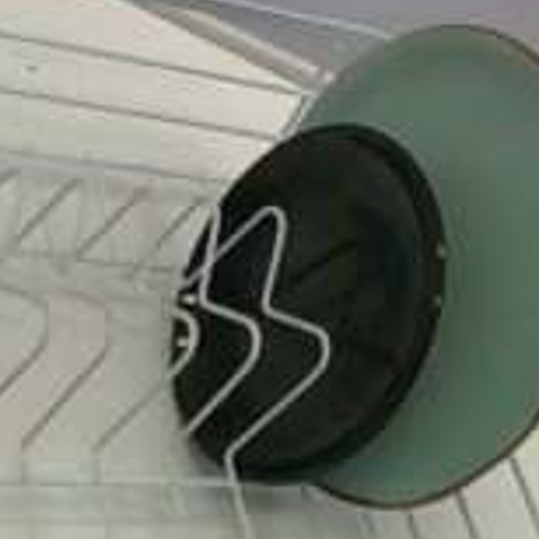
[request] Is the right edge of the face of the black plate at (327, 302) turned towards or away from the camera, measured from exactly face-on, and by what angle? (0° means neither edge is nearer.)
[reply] towards by 41°
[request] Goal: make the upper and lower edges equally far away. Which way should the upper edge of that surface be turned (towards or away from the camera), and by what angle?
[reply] turn it towards the camera by 9°
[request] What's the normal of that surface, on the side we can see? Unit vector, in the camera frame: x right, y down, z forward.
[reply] (-0.68, -0.13, -0.72)
